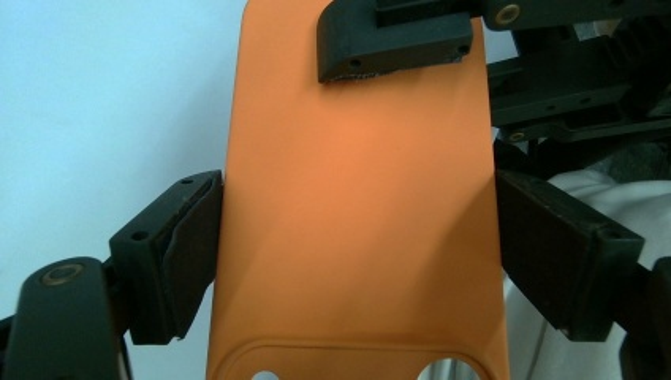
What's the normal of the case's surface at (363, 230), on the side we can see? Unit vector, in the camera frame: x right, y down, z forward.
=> (0.03, -0.21, -0.98)
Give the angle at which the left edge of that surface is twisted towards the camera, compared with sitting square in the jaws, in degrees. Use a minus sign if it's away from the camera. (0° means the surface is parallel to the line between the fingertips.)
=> 2
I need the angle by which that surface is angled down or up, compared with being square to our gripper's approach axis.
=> up by 30°
